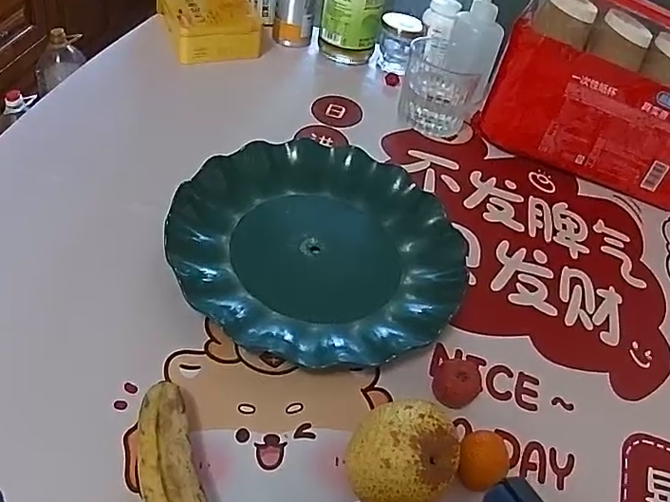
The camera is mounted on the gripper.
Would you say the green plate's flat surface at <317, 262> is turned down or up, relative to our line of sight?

up

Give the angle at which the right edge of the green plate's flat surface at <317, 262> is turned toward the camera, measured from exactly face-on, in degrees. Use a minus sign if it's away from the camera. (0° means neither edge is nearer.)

-12

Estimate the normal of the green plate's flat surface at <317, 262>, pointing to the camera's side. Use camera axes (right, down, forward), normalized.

(0.18, -0.67, -0.72)

